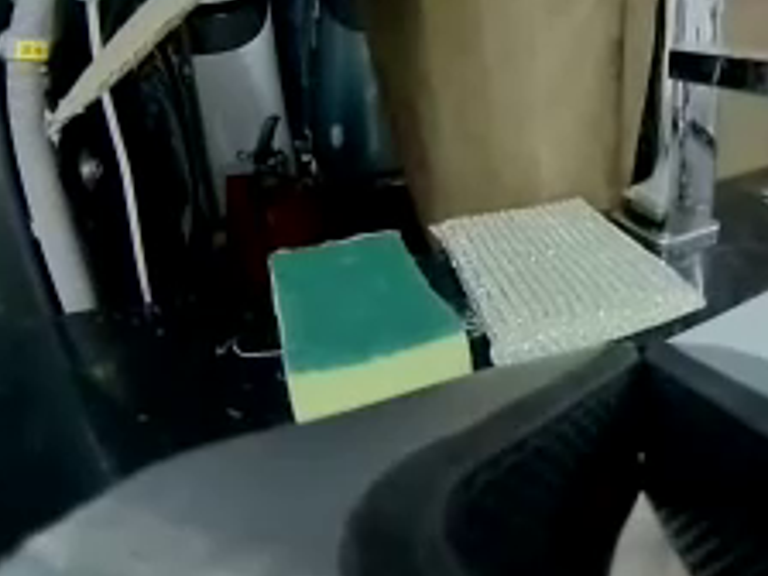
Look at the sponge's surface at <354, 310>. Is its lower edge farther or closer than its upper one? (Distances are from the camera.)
Closer
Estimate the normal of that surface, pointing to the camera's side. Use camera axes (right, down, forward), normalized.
(-0.13, -0.84, -0.52)
